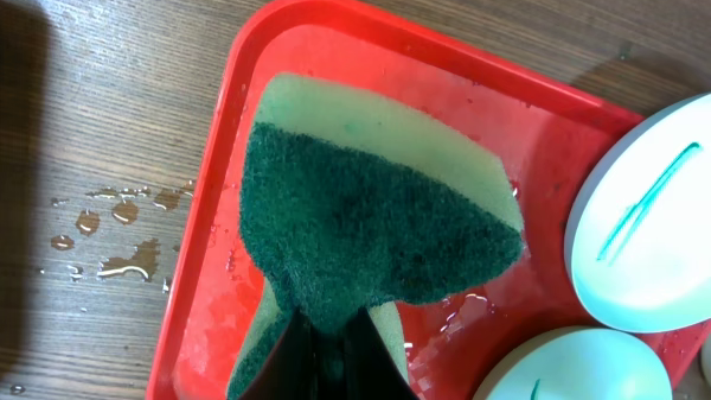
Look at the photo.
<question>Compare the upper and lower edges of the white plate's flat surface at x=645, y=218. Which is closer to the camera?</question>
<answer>The upper edge</answer>
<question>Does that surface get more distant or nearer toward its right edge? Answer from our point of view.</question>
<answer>More distant</answer>
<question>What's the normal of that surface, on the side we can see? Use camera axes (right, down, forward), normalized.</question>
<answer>[0.22, 0.41, -0.88]</answer>
